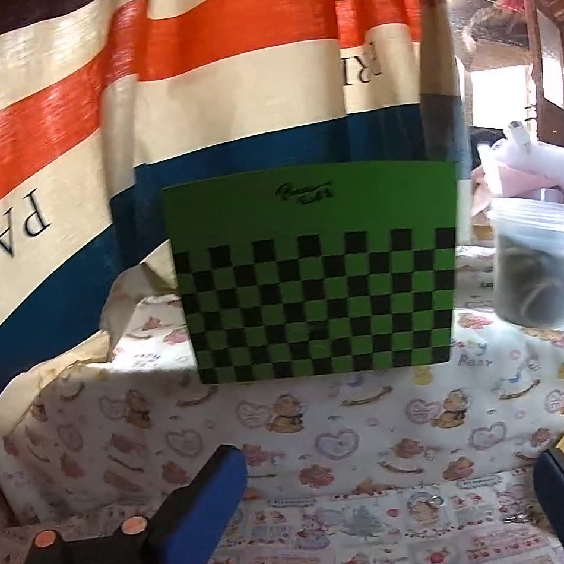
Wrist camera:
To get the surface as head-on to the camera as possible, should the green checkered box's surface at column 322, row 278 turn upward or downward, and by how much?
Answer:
Turn it upward by 17°.
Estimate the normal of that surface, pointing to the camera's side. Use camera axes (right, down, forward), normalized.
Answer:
[-0.11, 0.30, -0.95]
